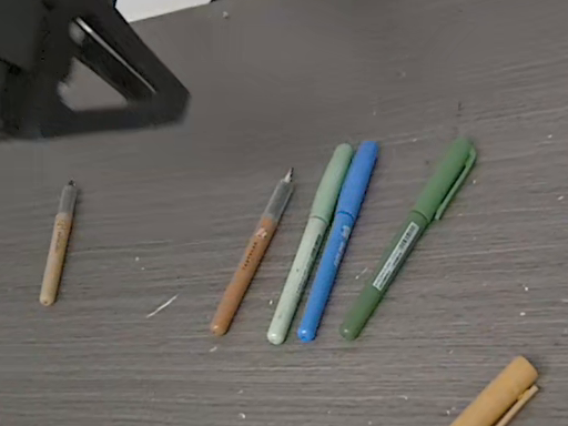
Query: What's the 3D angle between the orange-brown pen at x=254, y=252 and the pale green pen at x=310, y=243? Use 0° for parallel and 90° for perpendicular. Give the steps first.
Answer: Ends: upper x=294, y=170; lower x=214, y=335
Axis, lower to upper (right, down, forward): [0.39, -0.77, 0.51]
Other ends: upper x=345, y=142; lower x=274, y=344
Other axis, lower to upper: [0.32, -0.78, 0.53]
Result: 4 degrees
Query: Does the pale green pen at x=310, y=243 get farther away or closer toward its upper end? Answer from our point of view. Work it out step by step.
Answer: Ends: upper x=345, y=142; lower x=274, y=344
Axis, lower to upper (right, down, forward): [0.32, -0.78, 0.53]
Result: farther away
